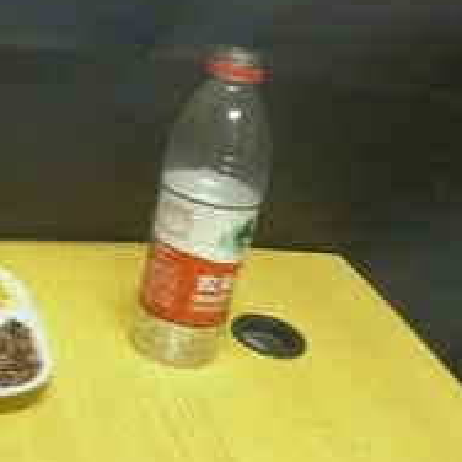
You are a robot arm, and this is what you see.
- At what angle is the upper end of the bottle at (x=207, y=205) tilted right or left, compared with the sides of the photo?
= Right by 13 degrees
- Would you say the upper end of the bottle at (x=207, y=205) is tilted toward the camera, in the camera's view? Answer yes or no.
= Yes
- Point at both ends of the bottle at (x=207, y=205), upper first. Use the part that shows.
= (x=237, y=47) and (x=166, y=362)
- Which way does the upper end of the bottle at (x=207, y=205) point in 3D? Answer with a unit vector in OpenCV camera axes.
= [0.24, -0.95, -0.19]
